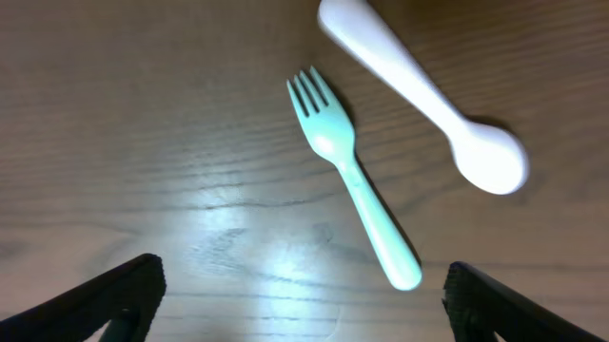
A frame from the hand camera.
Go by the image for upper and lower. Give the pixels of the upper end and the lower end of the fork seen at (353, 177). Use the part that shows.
(297, 73) and (412, 288)
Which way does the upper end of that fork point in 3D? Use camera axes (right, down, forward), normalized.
x=-0.48, y=-0.81, z=-0.33
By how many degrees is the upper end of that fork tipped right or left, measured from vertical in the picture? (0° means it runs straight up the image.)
Left by 28°
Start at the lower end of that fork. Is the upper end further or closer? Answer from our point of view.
Closer
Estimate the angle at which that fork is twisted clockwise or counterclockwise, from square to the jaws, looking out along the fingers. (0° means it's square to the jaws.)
Counterclockwise by 29°
